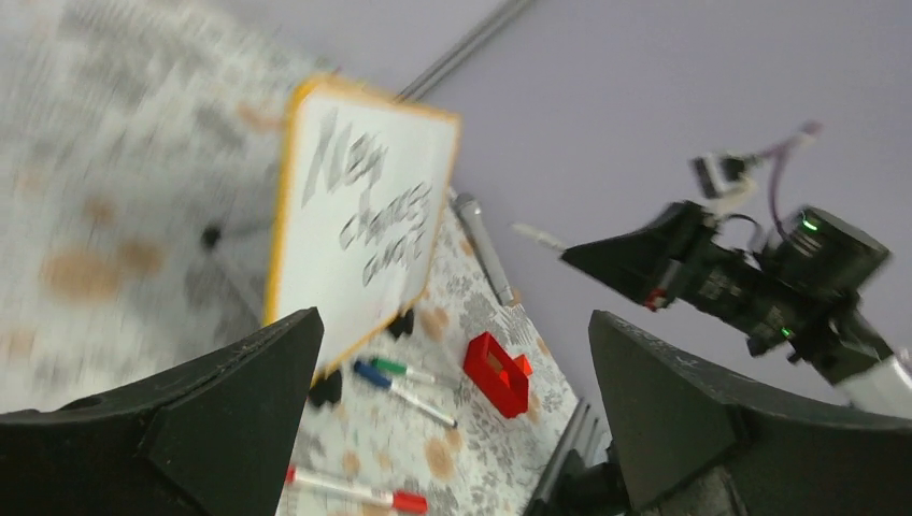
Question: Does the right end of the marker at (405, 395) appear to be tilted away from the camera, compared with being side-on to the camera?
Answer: Yes.

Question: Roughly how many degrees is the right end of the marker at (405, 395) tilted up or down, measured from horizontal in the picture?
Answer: Down by 31 degrees.

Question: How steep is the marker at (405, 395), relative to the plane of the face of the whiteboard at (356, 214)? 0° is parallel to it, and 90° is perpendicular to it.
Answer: 38 degrees.

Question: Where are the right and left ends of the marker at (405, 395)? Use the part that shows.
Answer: (456, 426) and (353, 364)

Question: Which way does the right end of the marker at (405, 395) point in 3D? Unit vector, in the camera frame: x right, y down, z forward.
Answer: [0.62, 0.58, 0.53]

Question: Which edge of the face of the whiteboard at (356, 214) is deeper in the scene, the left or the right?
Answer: The right edge.

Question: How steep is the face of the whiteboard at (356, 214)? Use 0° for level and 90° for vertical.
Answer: 49 degrees.

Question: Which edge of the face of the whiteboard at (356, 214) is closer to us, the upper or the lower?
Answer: The upper edge.

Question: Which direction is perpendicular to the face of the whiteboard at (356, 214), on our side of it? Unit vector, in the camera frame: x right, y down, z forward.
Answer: [0.93, 0.27, -0.23]

